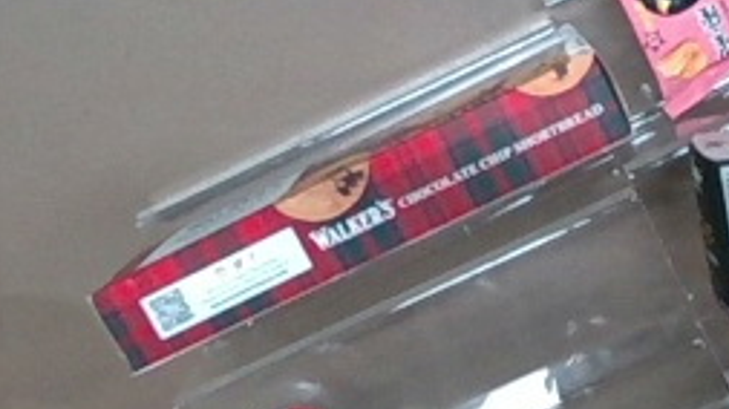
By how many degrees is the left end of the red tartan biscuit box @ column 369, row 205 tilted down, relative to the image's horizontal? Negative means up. 25
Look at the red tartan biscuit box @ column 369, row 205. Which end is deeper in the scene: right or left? left
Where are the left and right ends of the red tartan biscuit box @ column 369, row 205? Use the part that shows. column 106, row 329 and column 614, row 89
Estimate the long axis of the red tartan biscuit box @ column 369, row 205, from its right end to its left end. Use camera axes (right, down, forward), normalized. x=-0.88, y=0.42, z=0.22
